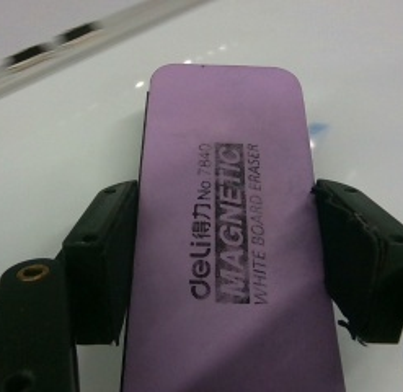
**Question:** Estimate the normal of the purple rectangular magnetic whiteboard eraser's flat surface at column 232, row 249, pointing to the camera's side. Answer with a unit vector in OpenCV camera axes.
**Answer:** [0.06, -0.42, -0.90]

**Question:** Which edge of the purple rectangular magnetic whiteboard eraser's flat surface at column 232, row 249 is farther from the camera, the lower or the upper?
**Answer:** The upper edge

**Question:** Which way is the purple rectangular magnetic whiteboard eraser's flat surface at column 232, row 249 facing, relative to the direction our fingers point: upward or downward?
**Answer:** Upward

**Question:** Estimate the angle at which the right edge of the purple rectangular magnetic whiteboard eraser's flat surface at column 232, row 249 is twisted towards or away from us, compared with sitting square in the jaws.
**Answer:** Away from us by 2 deg

